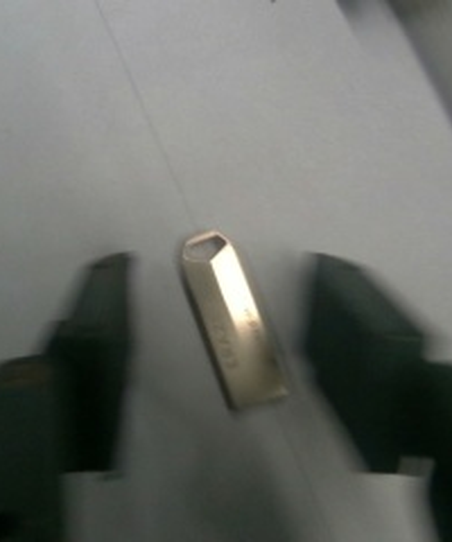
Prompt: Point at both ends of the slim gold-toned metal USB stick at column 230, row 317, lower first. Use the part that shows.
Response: column 260, row 405 and column 201, row 233

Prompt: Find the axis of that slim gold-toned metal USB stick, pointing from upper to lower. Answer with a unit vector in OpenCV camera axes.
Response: [0.32, 0.94, -0.09]

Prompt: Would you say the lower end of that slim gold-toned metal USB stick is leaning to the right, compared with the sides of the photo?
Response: yes

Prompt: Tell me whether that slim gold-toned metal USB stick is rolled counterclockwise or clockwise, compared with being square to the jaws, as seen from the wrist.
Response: counterclockwise

